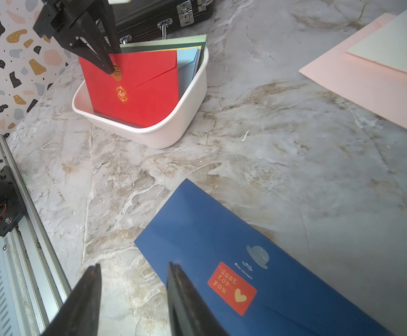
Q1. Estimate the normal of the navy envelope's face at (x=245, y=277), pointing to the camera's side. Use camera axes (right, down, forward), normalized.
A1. [-0.17, -0.45, -0.88]

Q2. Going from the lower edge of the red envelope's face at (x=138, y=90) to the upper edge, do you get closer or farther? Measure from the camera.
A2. Closer.

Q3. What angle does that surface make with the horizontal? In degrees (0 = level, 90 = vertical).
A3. 64°.

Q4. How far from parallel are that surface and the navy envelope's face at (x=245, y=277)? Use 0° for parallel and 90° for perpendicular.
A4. 64°.

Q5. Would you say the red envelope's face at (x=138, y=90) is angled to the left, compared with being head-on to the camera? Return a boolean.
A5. True

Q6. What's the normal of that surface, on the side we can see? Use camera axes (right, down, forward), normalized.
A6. [-0.37, 0.58, -0.73]

